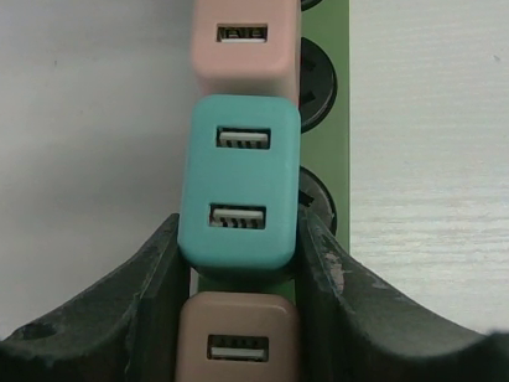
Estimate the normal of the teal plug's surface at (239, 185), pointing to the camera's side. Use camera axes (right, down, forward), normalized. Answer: [-0.03, -0.25, -0.97]
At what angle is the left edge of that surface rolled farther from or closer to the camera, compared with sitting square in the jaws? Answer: Farther from the camera by 2°
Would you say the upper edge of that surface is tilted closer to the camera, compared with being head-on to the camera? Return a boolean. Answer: False
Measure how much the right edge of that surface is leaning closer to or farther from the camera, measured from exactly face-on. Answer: Closer to the camera by 3°
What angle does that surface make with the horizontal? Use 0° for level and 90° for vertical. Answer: 5°
